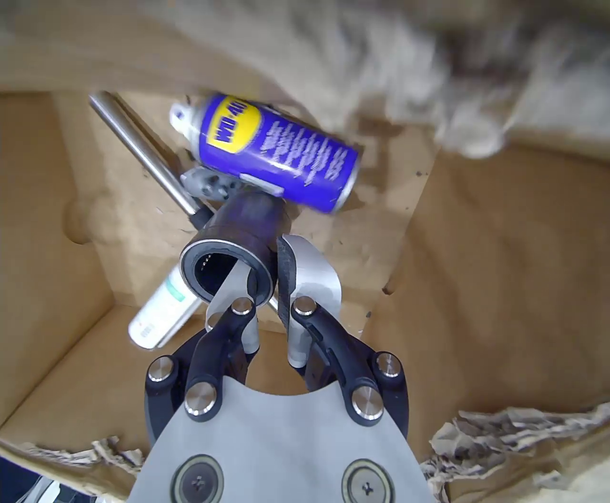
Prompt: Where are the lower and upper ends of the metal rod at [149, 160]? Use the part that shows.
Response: [195, 213] and [93, 92]

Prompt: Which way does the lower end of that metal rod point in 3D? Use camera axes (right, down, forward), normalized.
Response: [0.59, 0.77, 0.24]

